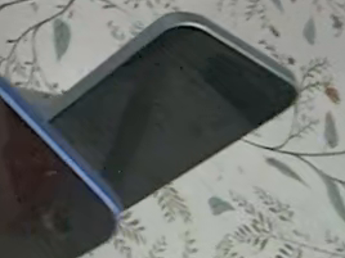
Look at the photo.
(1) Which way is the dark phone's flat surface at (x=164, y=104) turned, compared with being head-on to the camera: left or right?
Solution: right
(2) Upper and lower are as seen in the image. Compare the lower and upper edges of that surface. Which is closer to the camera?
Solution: upper
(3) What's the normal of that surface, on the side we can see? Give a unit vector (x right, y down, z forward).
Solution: x=0.14, y=0.75, z=-0.65
